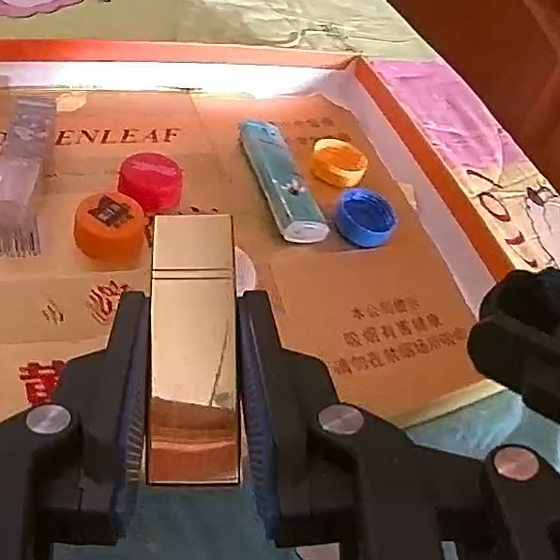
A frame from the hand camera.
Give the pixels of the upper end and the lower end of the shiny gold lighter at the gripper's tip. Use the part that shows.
(187, 215) and (201, 485)
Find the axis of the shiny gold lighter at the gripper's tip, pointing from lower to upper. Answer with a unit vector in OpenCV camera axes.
[-0.12, -0.91, 0.39]
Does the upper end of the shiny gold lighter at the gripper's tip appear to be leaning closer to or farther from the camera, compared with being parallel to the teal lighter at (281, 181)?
Closer
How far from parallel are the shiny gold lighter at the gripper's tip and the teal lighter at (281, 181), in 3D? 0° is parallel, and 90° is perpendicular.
16 deg
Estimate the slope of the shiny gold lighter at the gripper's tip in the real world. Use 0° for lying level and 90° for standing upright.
12 deg
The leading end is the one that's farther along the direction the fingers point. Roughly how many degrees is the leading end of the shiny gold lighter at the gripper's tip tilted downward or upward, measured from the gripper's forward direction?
39 deg up
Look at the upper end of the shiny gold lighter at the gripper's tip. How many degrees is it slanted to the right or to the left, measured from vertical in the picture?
3 deg left
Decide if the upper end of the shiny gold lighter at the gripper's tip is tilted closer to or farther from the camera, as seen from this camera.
Farther
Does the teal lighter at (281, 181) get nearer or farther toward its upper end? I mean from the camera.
Farther
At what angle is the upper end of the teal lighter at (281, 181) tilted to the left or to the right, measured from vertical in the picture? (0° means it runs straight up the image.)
25 deg left
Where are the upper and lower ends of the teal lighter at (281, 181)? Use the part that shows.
(251, 117) and (310, 245)
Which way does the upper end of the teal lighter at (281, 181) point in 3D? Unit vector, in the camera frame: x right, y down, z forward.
[-0.30, -0.78, 0.55]
